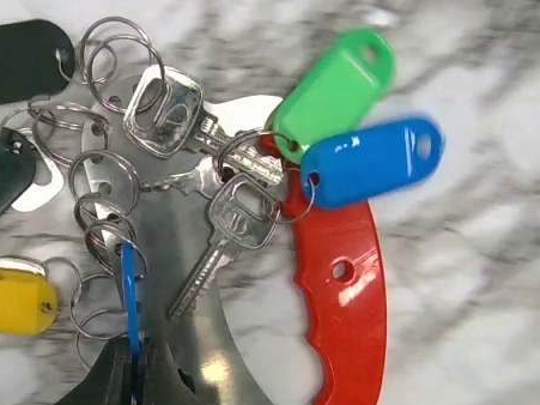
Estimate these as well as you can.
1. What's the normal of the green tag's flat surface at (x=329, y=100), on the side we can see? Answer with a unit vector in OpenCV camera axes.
[0.27, -0.05, -0.96]
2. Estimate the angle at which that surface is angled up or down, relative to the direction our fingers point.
42 degrees up
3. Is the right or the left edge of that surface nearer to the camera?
left
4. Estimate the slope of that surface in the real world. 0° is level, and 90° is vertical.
4 degrees
